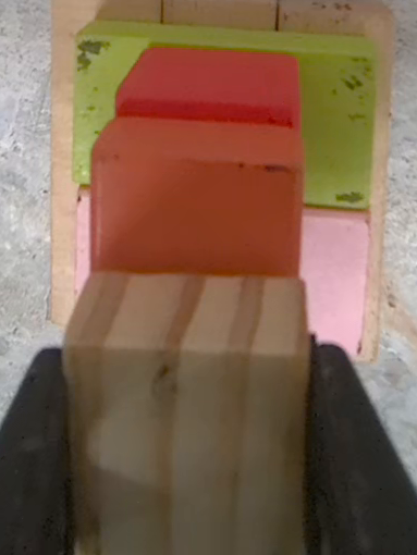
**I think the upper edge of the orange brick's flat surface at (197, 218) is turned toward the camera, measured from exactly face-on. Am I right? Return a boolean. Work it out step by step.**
Normal (right, down, forward): (-0.05, 0.37, -0.93)
Result: True

